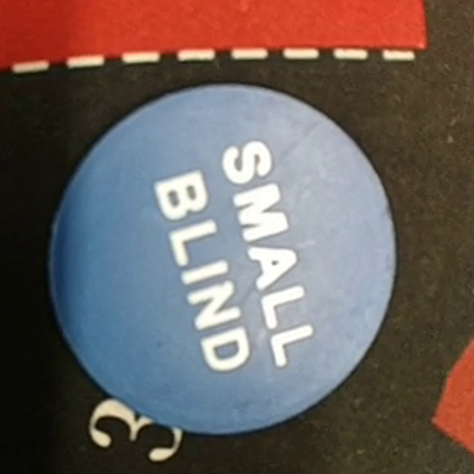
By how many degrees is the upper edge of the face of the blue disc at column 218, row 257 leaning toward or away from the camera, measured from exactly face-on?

toward the camera by 8°

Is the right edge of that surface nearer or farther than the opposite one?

farther

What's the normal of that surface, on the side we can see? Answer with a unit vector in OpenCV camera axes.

[0.18, 0.09, -0.98]

